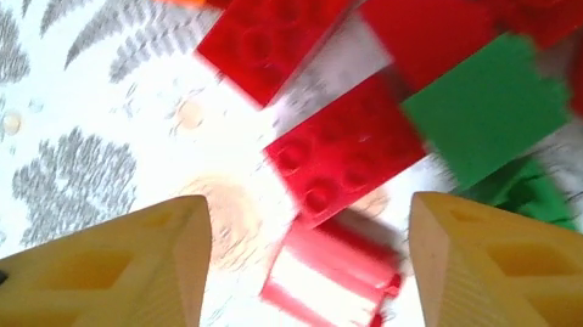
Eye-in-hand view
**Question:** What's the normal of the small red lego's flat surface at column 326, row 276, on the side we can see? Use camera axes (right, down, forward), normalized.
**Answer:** x=-0.25, y=0.45, z=-0.86

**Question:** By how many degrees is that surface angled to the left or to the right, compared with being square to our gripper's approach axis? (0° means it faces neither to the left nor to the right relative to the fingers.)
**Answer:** left by 13 degrees

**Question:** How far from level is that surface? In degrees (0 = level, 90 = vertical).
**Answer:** 15 degrees

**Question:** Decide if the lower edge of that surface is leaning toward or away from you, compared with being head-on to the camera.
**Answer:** away

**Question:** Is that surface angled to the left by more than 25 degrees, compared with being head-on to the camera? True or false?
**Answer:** false

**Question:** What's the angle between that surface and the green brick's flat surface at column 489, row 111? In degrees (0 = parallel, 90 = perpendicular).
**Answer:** 16 degrees

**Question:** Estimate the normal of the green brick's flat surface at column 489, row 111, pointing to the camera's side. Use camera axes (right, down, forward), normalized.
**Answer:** x=-0.18, y=0.21, z=-0.96

